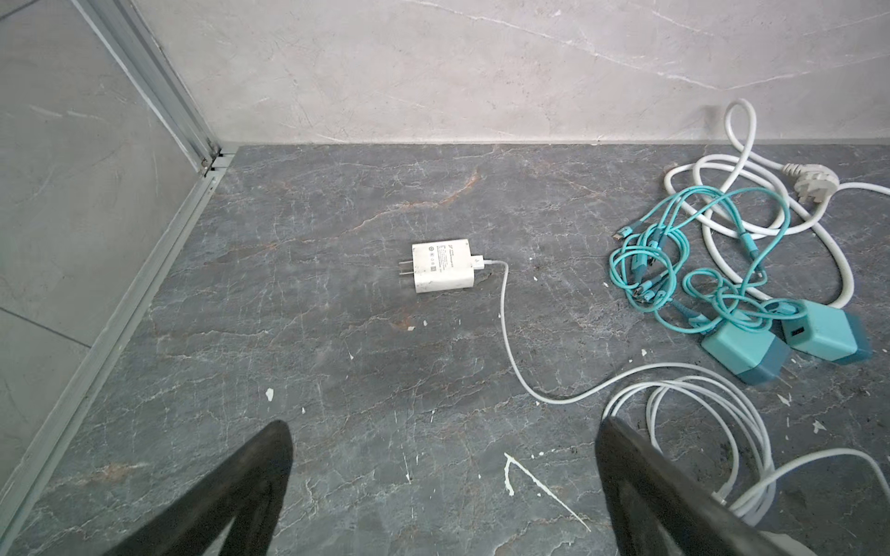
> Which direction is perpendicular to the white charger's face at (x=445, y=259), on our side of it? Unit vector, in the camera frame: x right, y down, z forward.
x=0.00, y=-0.54, z=-0.84
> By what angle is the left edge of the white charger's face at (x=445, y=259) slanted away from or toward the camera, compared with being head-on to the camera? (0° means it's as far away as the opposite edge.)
0°
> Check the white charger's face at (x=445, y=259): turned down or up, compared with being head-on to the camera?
up
